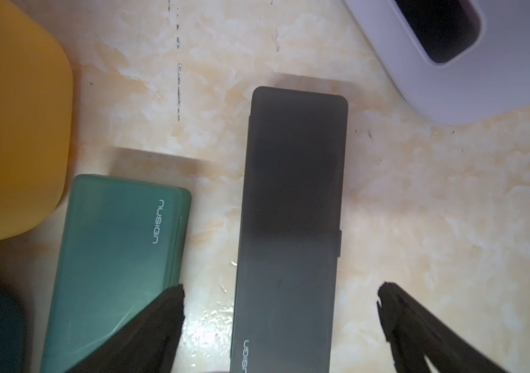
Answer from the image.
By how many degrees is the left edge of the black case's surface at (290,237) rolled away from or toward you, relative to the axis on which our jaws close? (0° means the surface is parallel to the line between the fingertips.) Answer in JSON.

{"direction": "toward", "degrees": 3}

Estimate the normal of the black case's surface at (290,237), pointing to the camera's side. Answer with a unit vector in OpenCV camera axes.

[-0.03, -0.01, -1.00]

